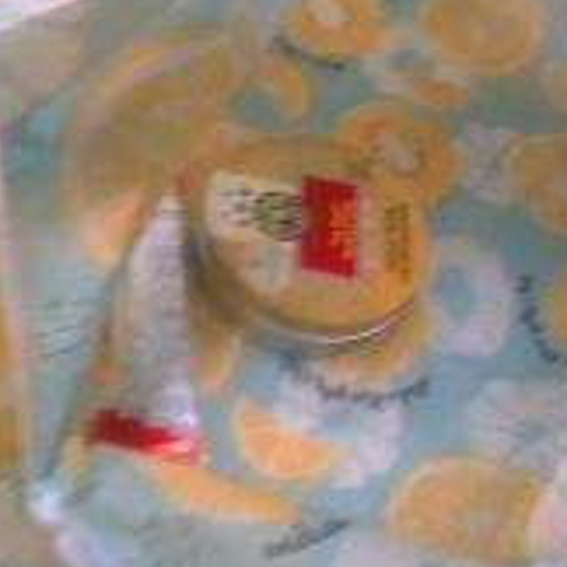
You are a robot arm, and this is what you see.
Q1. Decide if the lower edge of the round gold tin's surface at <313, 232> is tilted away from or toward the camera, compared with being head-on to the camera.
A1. toward the camera

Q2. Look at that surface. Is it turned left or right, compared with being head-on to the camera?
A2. right

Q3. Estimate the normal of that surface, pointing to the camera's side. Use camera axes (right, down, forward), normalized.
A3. [0.27, -0.54, -0.80]

